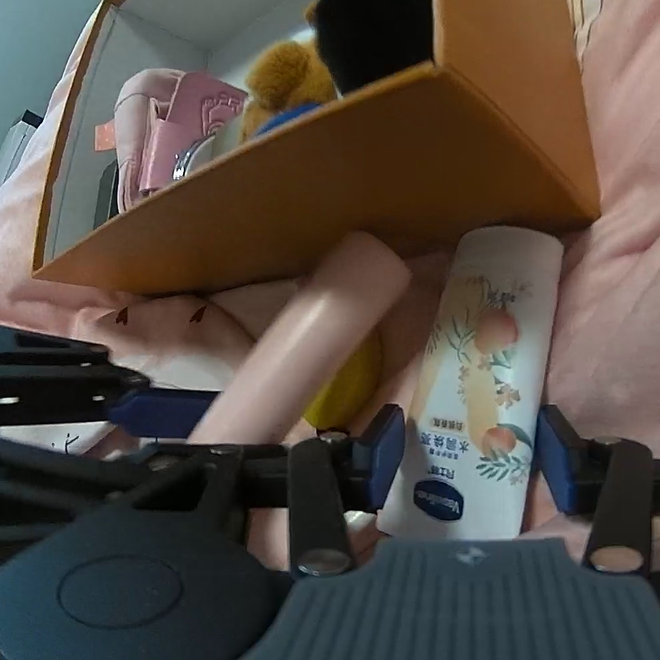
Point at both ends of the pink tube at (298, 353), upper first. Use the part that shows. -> (389, 249) and (211, 460)
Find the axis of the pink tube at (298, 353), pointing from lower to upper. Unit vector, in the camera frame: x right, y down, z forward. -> [0.66, -0.75, 0.05]
